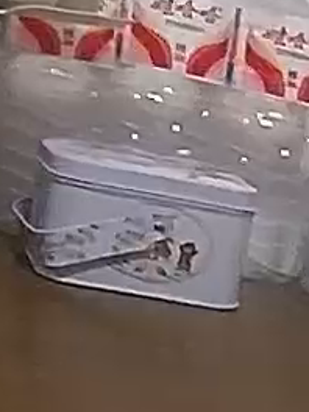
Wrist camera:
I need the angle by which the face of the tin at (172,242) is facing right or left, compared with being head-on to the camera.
15 degrees right
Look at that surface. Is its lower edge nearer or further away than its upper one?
further away
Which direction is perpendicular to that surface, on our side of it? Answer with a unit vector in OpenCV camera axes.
x=0.24, y=0.12, z=-0.96
